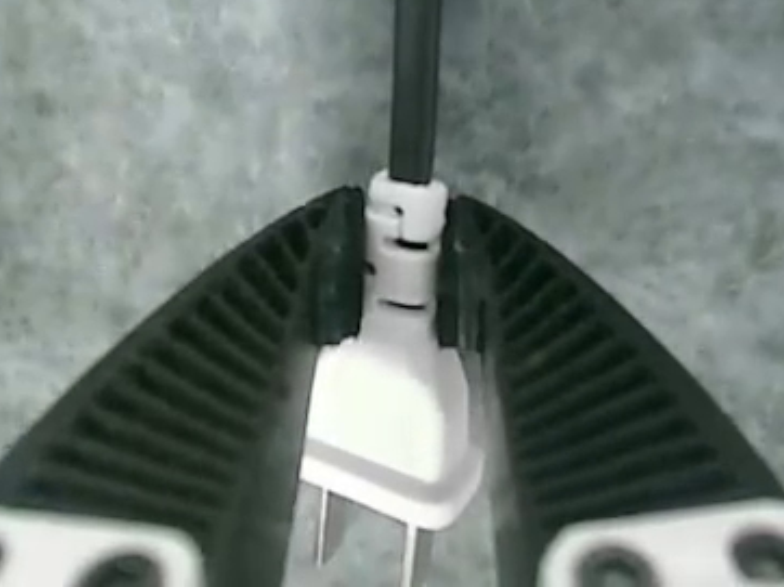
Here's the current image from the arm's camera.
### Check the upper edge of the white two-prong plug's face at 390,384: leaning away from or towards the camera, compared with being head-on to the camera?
Towards

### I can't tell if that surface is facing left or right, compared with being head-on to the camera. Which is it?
Left

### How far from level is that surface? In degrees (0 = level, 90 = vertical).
10°

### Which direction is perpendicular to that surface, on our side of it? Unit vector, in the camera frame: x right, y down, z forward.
x=-0.24, y=0.41, z=-0.88

